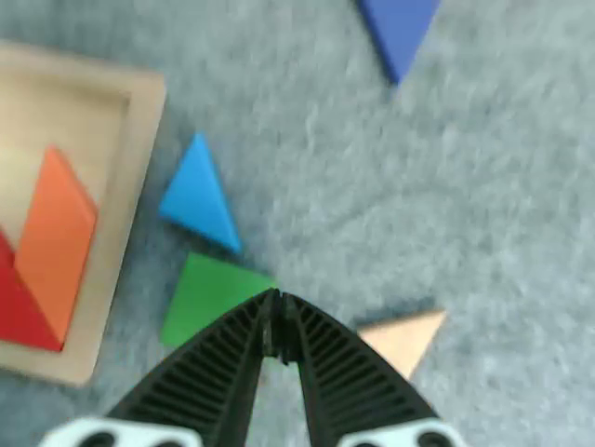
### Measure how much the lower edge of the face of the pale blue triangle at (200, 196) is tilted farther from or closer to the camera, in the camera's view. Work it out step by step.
Normal (right, down, forward): [-0.01, -0.08, -1.00]
Result: Closer by 8 deg.

